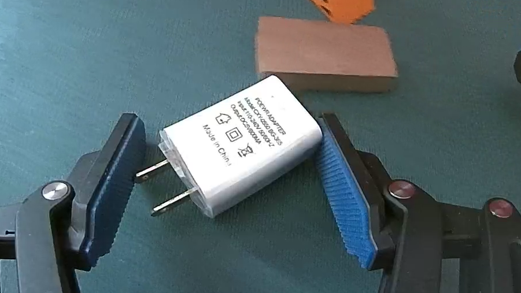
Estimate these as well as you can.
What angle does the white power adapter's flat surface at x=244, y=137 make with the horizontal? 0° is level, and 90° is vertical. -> 2°
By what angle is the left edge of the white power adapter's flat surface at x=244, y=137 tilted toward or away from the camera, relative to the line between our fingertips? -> 3° toward
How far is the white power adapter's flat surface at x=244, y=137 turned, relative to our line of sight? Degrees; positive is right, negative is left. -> 6
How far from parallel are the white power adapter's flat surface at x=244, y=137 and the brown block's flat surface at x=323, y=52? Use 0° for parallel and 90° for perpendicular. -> 3°
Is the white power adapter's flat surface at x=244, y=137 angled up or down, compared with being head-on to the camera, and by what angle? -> 23° up
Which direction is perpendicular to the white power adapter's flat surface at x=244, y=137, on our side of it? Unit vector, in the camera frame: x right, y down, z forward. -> x=0.14, y=-0.37, z=-0.92
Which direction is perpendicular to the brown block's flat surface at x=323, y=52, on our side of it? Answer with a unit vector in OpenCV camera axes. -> x=0.17, y=-0.32, z=-0.93
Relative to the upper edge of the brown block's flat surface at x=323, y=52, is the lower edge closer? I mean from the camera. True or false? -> true
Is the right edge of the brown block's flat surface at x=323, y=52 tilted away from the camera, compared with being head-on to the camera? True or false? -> true
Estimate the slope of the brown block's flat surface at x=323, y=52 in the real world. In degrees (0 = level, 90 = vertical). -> 1°
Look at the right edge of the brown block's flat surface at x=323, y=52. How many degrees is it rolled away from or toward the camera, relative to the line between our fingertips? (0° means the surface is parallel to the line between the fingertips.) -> 5° away
